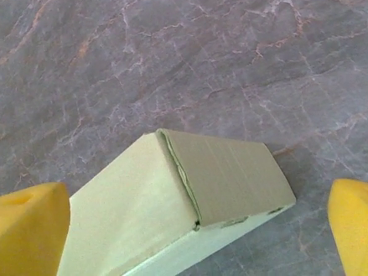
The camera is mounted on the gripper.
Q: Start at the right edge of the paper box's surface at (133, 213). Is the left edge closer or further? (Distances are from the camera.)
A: Further.
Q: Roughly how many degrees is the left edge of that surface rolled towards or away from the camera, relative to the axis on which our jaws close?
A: Away by 35 deg.
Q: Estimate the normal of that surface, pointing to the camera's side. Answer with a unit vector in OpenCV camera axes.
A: (-0.60, -0.10, -0.80)
